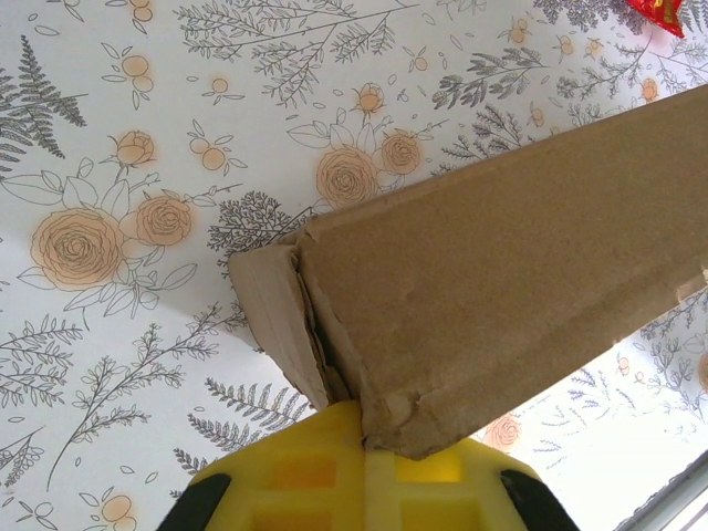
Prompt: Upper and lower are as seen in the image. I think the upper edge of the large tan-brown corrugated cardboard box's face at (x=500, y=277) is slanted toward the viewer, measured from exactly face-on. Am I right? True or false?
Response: False

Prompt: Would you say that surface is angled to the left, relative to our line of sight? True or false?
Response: False

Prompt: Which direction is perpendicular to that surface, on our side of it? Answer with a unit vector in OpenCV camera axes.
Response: x=0.11, y=-0.54, z=-0.83

